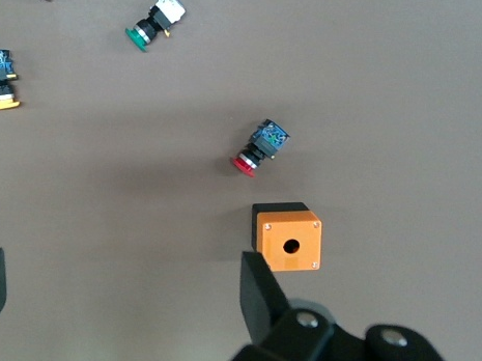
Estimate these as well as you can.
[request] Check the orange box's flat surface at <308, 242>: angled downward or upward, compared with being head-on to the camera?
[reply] downward
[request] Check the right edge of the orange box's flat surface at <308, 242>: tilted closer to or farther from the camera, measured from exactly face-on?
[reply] farther from the camera
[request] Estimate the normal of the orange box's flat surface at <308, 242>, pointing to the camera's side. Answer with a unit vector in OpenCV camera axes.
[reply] x=0.17, y=0.34, z=-0.92
